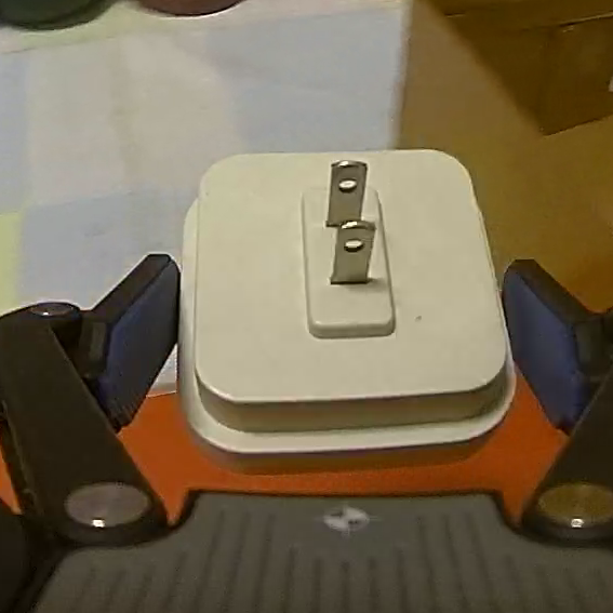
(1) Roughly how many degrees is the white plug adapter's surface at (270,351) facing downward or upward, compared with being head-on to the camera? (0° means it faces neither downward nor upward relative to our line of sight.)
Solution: 32 degrees up
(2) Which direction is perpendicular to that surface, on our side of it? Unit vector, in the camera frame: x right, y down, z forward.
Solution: (-0.01, -0.58, -0.81)
